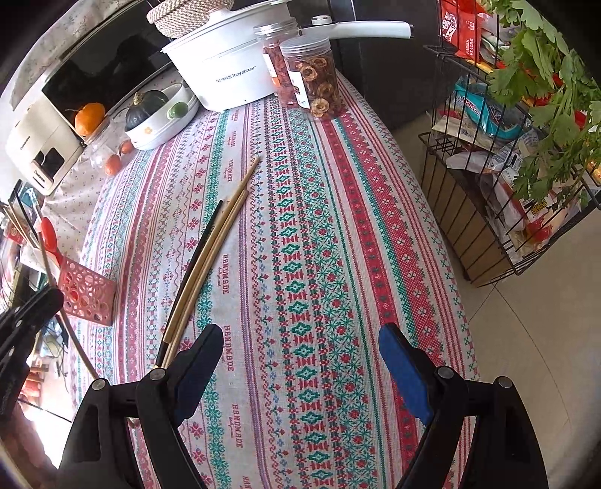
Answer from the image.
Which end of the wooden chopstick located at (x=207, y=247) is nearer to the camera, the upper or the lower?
the lower end
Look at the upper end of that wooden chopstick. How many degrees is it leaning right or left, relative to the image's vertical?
right by 27°
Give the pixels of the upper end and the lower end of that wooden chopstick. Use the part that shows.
(x=260, y=157) and (x=166, y=343)
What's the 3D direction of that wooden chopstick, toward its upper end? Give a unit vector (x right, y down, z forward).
[0.36, -0.86, 0.37]
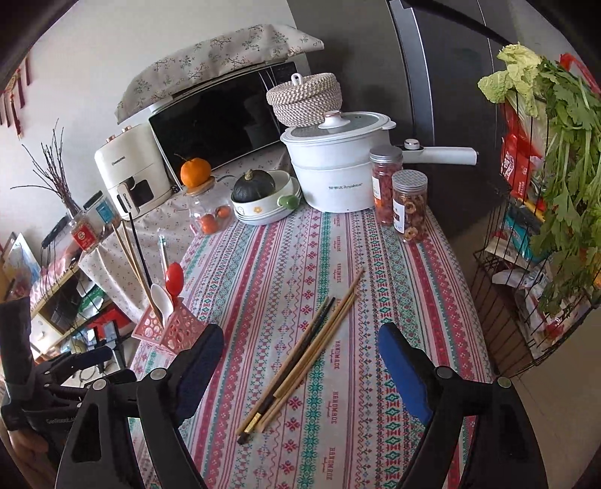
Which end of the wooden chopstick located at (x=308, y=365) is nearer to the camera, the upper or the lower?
the lower end
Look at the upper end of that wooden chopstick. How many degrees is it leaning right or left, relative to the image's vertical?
right by 36°
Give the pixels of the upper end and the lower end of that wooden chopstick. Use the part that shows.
(x=355, y=294) and (x=257, y=431)
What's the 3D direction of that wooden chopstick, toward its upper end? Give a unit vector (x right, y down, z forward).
[0.57, -0.63, 0.53]
